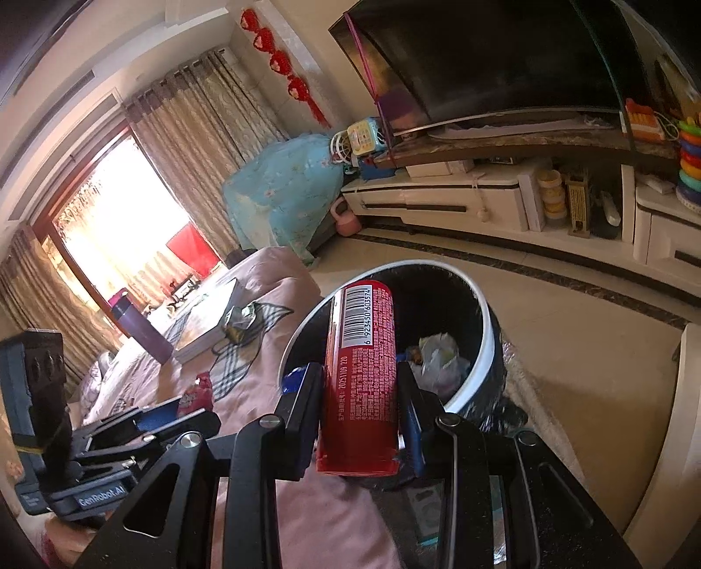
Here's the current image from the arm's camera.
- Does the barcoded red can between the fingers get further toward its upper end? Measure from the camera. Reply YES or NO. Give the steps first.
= Ends: upper (363, 279); lower (356, 477)
Axis, lower to upper (right, down, forward): x=0.06, y=-0.72, z=0.69
Result: YES
